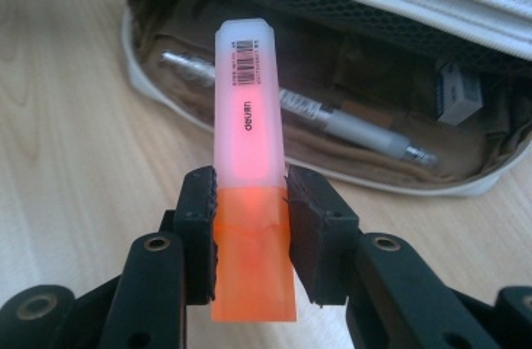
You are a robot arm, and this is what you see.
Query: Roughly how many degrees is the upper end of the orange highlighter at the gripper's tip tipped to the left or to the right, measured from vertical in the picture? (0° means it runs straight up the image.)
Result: 2 degrees to the left
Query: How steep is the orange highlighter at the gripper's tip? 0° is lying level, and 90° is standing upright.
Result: 1 degree
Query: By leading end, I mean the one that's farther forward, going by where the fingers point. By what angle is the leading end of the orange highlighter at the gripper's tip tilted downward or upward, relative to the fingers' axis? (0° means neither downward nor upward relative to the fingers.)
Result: 45 degrees upward
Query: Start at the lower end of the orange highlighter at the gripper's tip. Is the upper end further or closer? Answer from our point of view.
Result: further
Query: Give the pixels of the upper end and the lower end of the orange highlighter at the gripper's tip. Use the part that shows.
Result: (244,19) and (255,320)
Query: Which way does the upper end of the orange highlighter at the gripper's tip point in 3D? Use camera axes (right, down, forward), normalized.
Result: (-0.06, -0.89, 0.44)
